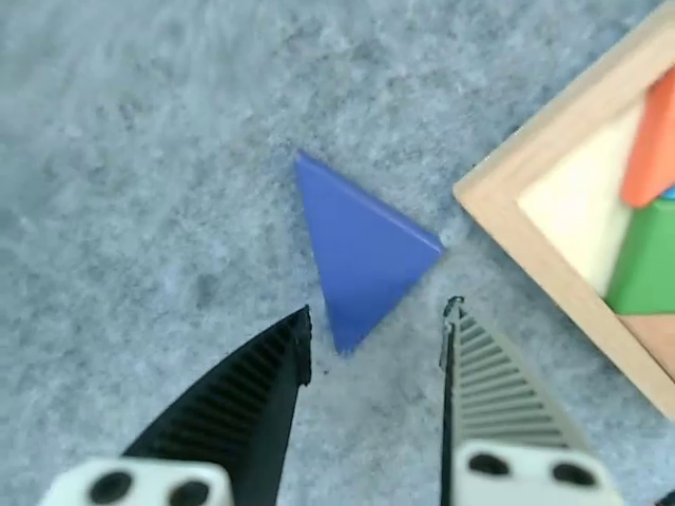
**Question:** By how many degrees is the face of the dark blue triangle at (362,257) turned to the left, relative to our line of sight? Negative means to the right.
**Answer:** -5

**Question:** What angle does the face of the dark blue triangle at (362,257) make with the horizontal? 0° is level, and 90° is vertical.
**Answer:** 2 deg.

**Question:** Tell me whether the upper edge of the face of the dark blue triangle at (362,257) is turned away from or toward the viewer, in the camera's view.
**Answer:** Toward.

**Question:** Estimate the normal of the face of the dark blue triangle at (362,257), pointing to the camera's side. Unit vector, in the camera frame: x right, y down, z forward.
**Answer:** [0.03, 0.46, -0.89]

